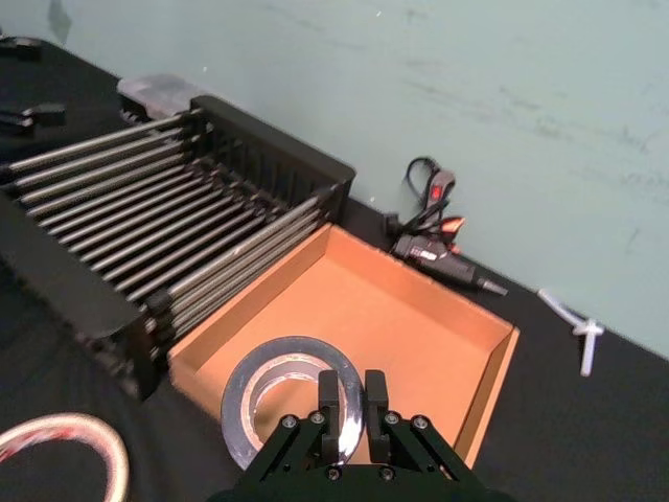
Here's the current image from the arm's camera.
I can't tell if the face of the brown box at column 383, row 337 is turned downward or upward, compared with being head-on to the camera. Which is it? Upward.
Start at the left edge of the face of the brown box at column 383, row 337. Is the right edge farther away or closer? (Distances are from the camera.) Farther away.
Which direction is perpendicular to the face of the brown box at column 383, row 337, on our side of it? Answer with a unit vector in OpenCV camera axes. (0.19, -0.74, -0.65)
